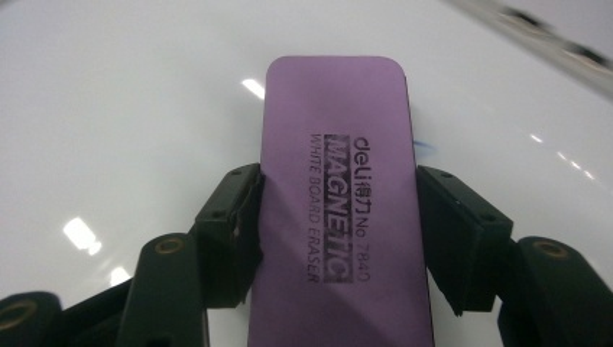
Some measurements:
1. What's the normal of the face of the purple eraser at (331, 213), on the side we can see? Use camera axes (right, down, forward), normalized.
x=-0.03, y=-0.29, z=-0.96
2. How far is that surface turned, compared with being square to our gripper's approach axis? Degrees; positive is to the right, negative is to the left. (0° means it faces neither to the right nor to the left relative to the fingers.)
-3
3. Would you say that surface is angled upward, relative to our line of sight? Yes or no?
Yes.
